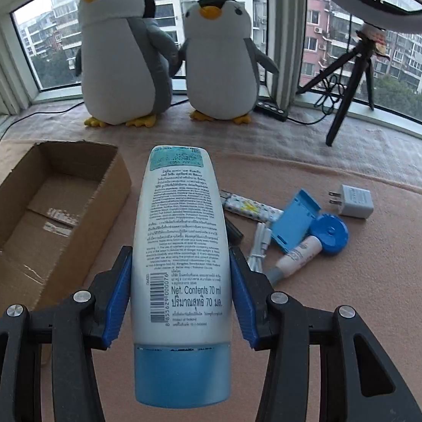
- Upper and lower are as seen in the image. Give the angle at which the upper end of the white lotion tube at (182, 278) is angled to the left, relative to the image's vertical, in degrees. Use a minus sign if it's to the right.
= 0
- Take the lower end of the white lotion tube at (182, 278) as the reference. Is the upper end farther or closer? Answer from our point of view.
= Farther
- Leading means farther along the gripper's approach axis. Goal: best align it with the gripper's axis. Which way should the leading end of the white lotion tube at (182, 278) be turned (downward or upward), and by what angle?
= Turn it 43 degrees downward
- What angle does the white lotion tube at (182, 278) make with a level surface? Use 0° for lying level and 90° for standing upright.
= 9 degrees
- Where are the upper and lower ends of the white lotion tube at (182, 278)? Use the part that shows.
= (182, 145) and (181, 407)
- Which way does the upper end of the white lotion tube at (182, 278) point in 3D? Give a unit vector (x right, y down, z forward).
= [-0.06, -0.89, 0.45]
